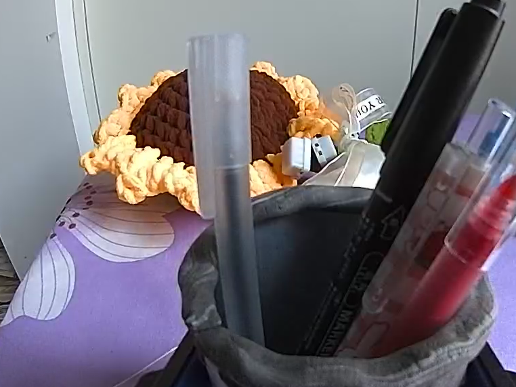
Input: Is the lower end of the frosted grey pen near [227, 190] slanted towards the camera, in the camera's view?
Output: No
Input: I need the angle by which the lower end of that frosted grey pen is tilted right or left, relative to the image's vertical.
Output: 7 deg right
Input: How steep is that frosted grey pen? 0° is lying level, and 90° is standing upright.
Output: 77 deg
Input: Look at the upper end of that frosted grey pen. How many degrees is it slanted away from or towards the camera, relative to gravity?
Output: 13 deg away from the camera
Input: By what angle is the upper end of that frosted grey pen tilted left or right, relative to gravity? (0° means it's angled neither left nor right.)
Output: 1 deg left
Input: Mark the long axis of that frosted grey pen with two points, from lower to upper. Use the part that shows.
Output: [251, 345] and [215, 34]
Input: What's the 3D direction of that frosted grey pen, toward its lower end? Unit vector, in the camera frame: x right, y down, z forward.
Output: [0.09, 0.95, 0.29]
